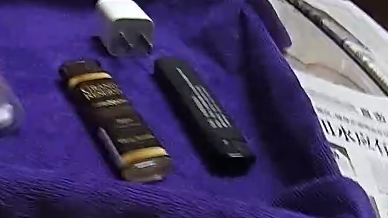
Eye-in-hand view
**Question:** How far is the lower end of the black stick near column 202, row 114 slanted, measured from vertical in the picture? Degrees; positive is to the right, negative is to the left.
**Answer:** 33

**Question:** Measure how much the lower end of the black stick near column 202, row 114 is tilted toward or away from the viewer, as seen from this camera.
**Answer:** Toward the viewer by 40°

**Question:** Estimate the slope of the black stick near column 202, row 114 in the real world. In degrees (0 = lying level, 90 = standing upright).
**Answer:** 2°

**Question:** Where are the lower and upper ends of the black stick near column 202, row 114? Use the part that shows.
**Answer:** column 239, row 175 and column 161, row 55

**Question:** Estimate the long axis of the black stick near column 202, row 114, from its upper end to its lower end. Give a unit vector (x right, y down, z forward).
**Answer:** x=0.42, y=0.63, z=-0.65

